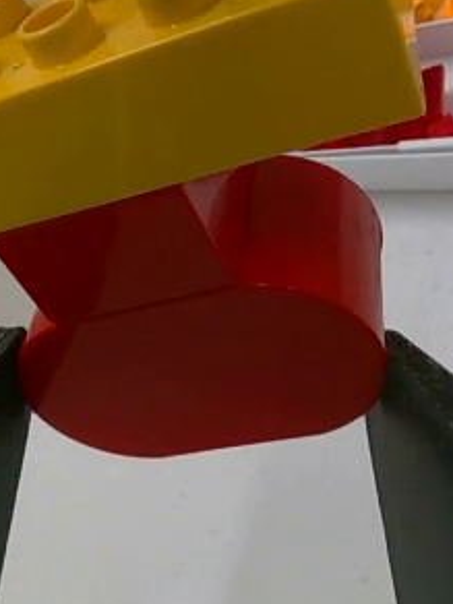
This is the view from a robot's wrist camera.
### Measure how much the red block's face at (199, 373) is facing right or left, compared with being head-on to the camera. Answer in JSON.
{"direction": "left", "degrees": 8}

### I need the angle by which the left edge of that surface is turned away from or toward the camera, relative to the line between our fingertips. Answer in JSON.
{"direction": "away", "degrees": 4}

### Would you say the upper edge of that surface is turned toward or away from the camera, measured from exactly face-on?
Toward.

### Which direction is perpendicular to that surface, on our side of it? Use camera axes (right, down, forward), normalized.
x=-0.07, y=0.67, z=-0.74

